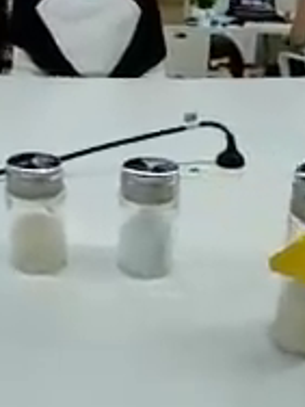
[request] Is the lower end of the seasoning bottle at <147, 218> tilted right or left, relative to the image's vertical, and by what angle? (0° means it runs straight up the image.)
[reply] Left by 5 deg
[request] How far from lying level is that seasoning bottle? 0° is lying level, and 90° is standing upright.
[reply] 87 deg
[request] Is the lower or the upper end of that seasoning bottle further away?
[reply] Lower
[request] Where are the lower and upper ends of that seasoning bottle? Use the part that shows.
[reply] <142, 278> and <153, 157>
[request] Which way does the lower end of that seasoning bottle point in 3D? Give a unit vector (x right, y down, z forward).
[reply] x=-0.09, y=0.90, z=0.42
